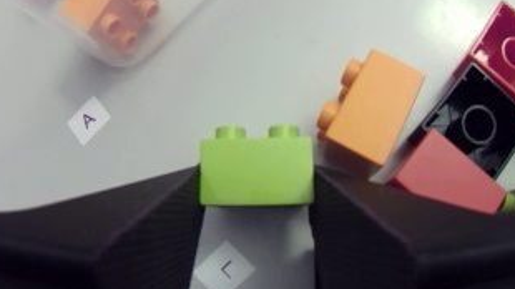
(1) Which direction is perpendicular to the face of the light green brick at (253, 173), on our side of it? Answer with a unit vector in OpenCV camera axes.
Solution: (-0.02, -0.13, -0.99)
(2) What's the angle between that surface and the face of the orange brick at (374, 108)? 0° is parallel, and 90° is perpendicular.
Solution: 10 deg
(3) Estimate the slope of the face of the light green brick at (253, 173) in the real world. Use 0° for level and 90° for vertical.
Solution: 8 deg
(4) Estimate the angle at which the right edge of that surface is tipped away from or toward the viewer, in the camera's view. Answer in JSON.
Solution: {"direction": "toward", "degrees": 2}
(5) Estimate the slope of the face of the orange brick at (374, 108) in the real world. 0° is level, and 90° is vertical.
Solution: 1 deg
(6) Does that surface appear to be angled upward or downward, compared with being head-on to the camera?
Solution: up
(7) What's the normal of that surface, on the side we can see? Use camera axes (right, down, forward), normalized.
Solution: (-0.15, -0.22, -0.96)
